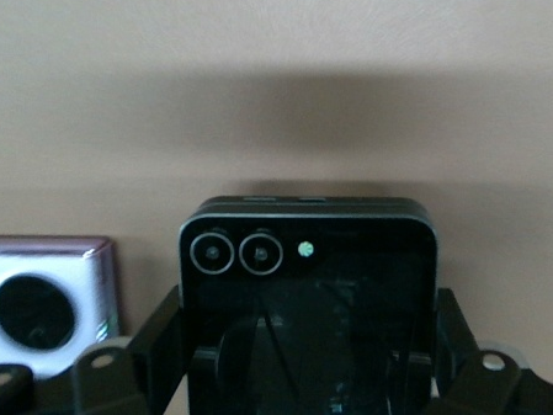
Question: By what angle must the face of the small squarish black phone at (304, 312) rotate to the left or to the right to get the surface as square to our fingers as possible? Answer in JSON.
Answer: {"turn": "none", "degrees": 0}

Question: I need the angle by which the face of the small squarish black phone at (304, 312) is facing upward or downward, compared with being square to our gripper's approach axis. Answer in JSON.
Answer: {"direction": "down", "degrees": 2}

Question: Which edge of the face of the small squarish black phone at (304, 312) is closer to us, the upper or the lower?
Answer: Upper.

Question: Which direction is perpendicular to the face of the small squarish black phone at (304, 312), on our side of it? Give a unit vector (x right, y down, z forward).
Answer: [-0.13, 0.29, -0.95]

